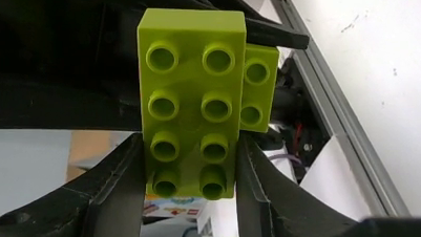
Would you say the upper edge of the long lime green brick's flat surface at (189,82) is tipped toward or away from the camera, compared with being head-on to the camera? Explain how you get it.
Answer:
Normal (right, down, forward): x=0.00, y=0.52, z=-0.86
Result: Toward.
